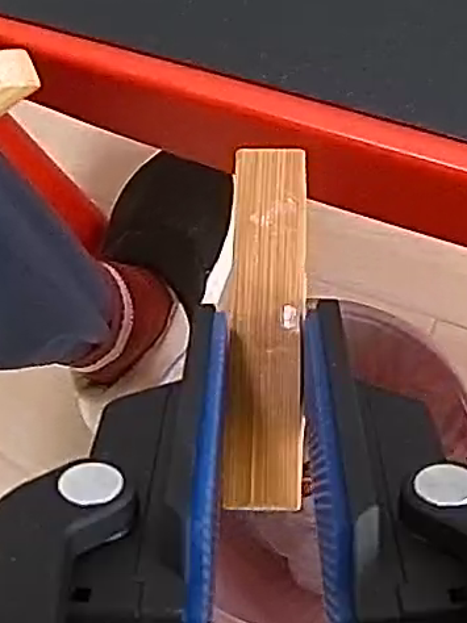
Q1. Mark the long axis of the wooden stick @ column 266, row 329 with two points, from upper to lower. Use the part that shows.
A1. column 272, row 148 and column 259, row 509

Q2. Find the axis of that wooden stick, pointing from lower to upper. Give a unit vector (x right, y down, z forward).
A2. [0.05, -0.96, 0.27]

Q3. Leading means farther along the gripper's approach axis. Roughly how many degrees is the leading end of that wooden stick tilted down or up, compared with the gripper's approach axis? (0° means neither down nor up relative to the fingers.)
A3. 47° up

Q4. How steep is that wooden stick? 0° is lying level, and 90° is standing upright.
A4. 0°

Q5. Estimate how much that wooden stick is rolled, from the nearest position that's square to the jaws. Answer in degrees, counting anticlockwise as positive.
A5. -3

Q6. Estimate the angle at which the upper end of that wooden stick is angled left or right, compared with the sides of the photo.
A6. 2° right

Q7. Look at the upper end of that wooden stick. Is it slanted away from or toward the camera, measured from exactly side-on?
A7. Away from the camera

